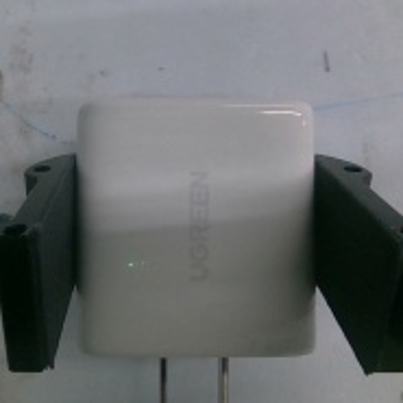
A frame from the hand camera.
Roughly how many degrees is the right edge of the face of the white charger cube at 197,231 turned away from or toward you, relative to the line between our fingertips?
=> toward me by 2°
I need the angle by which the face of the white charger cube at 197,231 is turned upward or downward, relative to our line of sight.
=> downward by 5°
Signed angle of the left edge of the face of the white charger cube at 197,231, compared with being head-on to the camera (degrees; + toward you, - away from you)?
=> 4
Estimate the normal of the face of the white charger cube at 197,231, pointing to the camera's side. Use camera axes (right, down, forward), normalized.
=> x=0.07, y=0.02, z=-1.00
